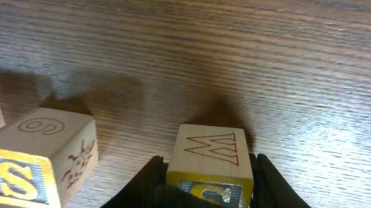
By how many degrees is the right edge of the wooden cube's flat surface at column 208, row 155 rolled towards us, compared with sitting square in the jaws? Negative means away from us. -3
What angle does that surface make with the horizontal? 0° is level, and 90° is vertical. 89°.
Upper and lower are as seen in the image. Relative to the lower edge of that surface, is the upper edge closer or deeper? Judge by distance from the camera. Deeper.
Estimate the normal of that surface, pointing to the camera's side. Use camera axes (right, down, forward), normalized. [0.03, -0.89, -0.46]
